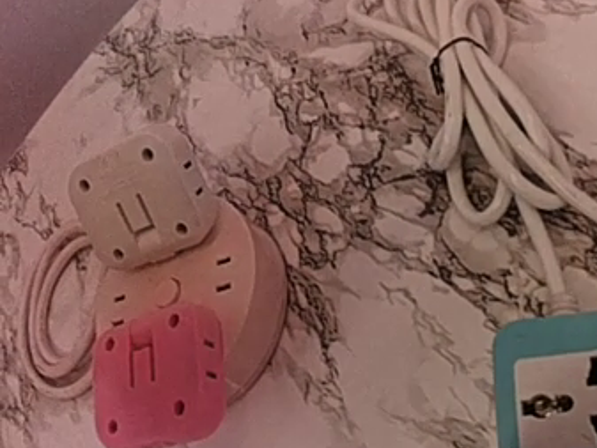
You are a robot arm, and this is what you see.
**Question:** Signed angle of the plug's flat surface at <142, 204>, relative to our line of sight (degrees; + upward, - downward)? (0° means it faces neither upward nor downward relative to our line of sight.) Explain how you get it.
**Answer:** Normal (right, down, forward): [-0.25, 0.42, -0.87]
Result: -27

